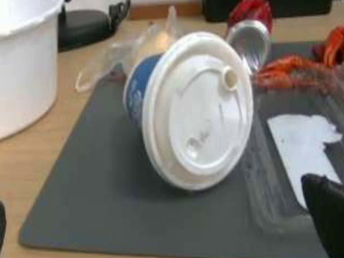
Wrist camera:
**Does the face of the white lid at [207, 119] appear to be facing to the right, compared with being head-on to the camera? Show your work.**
Normal (right, down, forward): [0.37, 0.14, -0.92]
Result: Yes

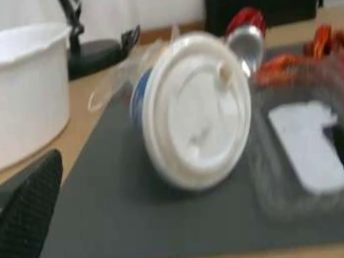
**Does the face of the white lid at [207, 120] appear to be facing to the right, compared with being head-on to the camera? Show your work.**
Normal (right, down, forward): [0.33, 0.07, -0.94]
Result: Yes

